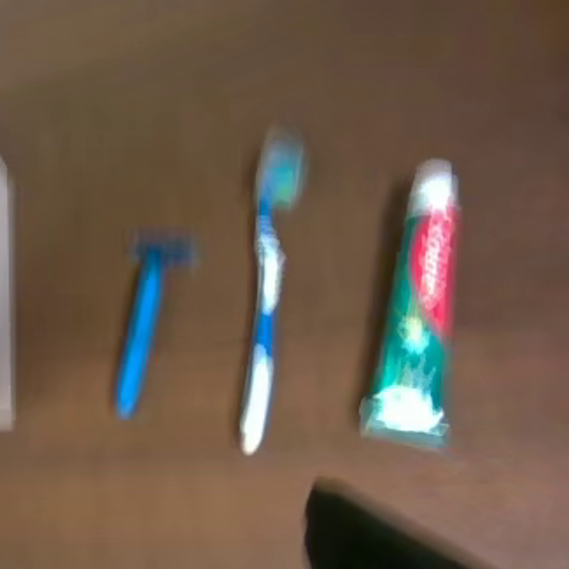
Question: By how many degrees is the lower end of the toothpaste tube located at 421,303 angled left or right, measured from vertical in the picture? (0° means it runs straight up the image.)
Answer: 8 deg left.

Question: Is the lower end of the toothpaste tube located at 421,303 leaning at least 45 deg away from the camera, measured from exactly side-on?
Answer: No.

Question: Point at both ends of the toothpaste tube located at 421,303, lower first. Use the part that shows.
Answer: 402,441 and 440,160

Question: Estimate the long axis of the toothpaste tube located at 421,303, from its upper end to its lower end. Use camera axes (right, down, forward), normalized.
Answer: x=-0.15, y=0.93, z=-0.34

